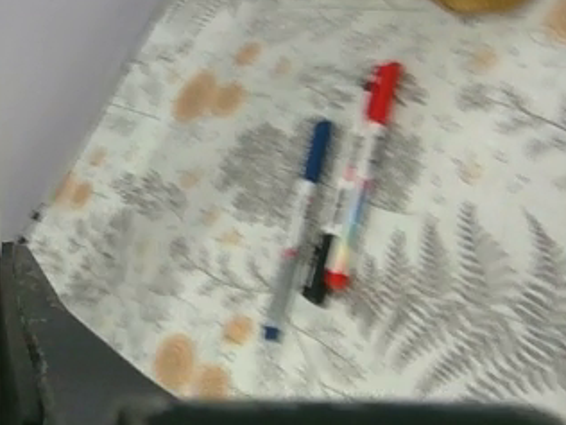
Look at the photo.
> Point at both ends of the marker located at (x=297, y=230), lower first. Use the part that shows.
(x=271, y=341) and (x=322, y=119)
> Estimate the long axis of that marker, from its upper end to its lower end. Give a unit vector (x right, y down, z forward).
(-0.22, 0.95, -0.24)
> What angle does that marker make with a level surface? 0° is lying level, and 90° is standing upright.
4°.
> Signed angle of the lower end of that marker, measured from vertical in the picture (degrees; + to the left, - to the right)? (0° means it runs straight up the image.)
13
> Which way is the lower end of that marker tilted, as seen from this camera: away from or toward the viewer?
Toward.
